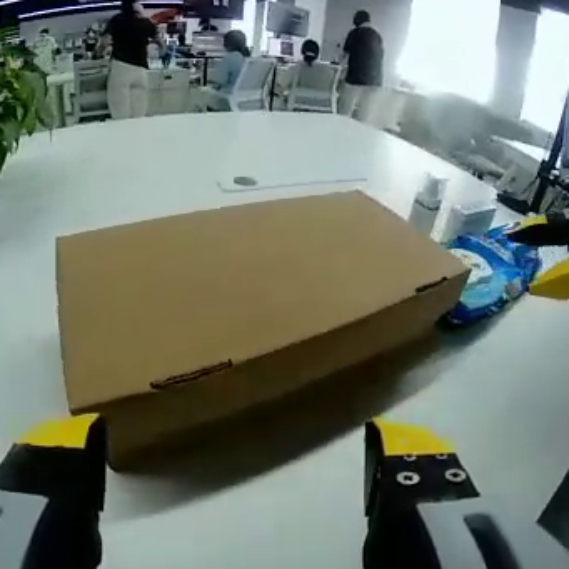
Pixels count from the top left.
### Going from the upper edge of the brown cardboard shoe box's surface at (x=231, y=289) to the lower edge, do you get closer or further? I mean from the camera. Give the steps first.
Normal (right, down, forward): (0.12, -0.77, -0.62)
Result: closer

